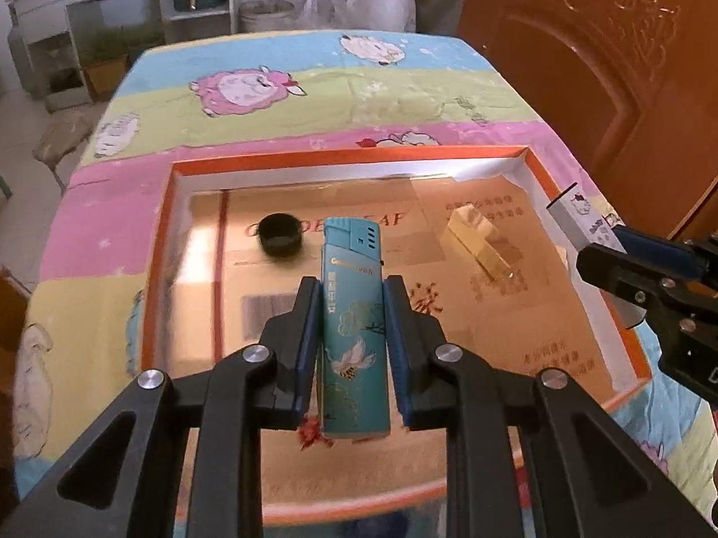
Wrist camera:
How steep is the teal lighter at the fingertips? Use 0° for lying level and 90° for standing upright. 8 degrees
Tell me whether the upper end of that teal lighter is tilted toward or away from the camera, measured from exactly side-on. Away
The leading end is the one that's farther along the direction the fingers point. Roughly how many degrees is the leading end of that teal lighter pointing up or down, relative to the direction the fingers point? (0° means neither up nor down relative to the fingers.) 40 degrees up
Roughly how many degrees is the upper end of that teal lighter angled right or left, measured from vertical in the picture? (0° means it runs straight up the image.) 1 degree left
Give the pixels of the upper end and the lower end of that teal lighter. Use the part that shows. (351, 217) and (355, 438)
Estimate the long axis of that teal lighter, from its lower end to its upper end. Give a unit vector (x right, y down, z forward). (-0.03, -0.92, 0.39)
